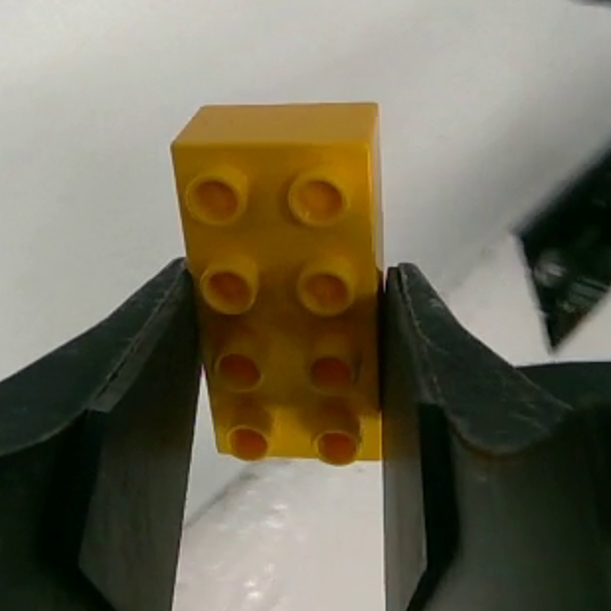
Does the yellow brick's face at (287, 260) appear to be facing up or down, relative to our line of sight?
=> Down.
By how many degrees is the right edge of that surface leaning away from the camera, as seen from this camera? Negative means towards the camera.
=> -9
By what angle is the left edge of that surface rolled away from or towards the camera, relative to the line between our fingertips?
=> 6 degrees away.
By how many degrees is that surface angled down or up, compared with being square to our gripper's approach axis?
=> 28 degrees up.
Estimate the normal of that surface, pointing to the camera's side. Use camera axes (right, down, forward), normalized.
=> x=-0.12, y=0.51, z=-0.85
